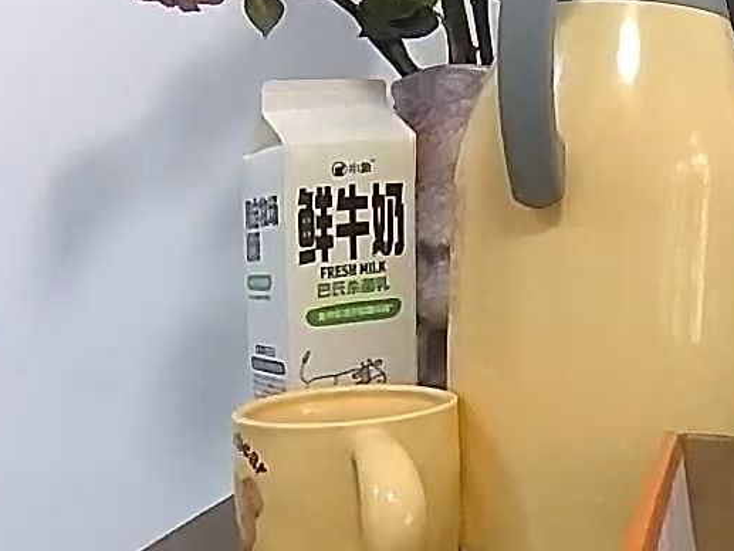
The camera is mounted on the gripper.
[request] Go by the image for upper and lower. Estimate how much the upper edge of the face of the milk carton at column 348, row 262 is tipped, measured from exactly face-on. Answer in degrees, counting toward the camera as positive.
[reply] -1
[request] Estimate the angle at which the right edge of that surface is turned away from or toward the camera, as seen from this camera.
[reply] Away from the camera by 21 deg
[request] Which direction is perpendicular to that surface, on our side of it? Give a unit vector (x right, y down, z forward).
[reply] (0.37, 0.00, -0.93)
